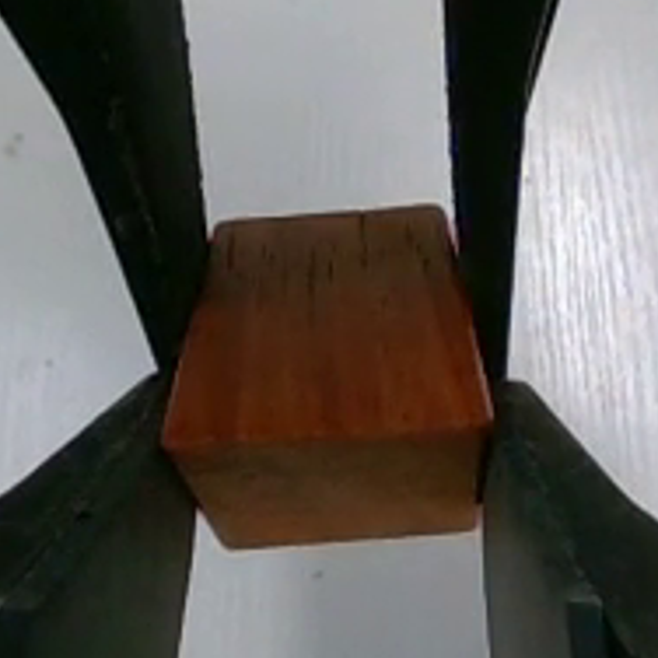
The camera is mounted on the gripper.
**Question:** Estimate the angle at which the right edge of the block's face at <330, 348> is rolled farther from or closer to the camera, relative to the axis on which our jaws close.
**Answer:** Closer by 3 degrees

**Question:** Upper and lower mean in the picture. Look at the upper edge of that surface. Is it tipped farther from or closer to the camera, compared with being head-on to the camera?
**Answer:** Farther

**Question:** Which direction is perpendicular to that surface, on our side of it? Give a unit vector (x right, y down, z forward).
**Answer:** (-0.07, -0.86, -0.51)

